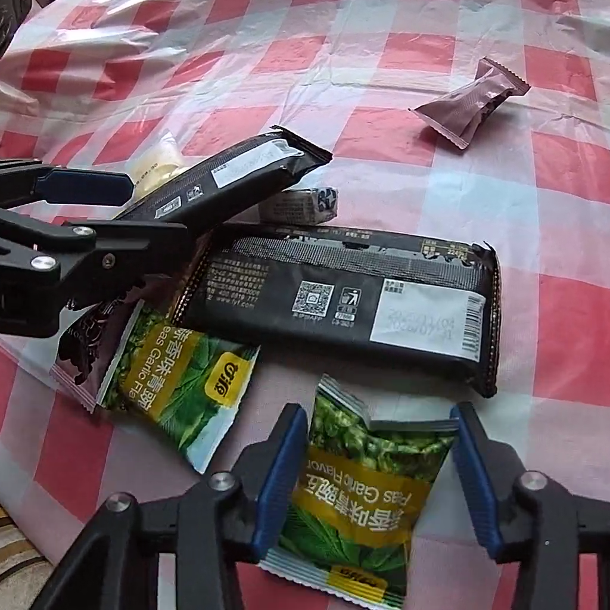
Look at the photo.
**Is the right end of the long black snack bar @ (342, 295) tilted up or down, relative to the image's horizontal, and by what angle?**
Down by 8°

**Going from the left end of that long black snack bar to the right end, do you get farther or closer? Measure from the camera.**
Closer

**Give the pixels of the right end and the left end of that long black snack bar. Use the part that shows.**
(508, 321) and (176, 272)

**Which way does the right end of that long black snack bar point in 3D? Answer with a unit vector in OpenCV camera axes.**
[0.93, 0.15, -0.33]

